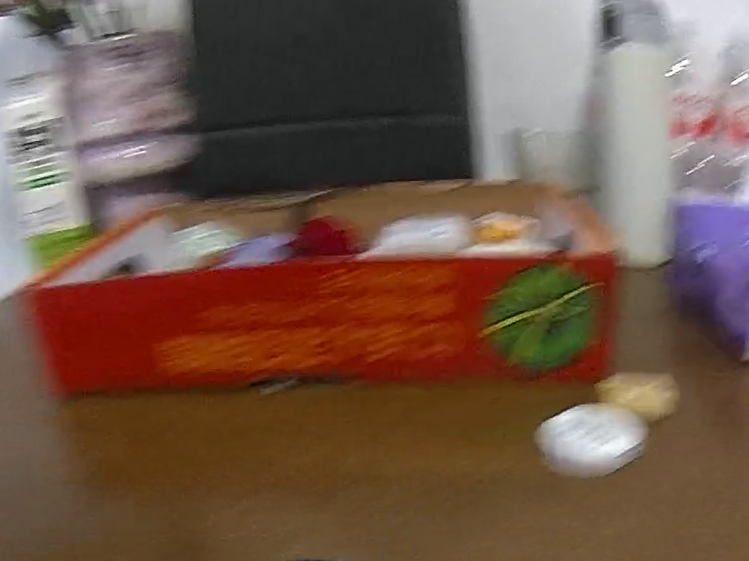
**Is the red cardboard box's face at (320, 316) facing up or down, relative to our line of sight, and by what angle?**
24 deg down

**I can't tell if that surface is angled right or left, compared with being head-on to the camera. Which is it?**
Left

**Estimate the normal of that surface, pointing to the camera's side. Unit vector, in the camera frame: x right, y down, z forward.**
[-0.08, 0.35, -0.93]

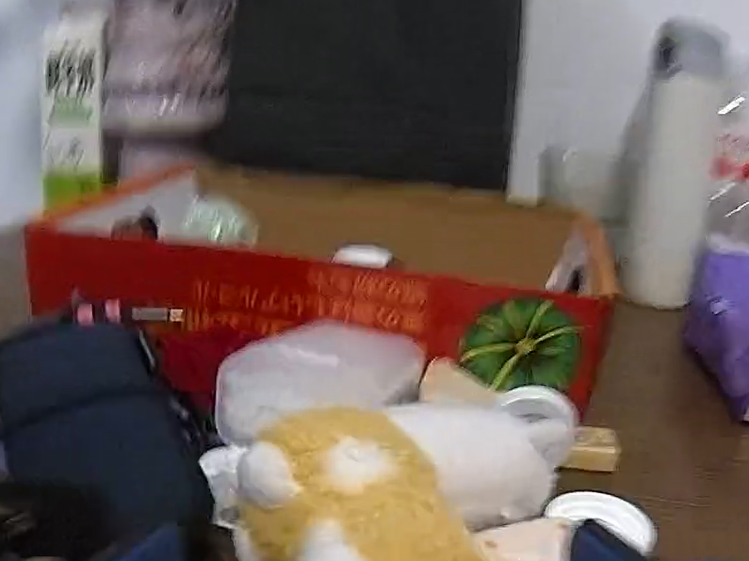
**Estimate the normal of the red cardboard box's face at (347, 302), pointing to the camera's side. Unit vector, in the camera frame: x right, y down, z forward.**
[-0.18, 0.32, -0.93]

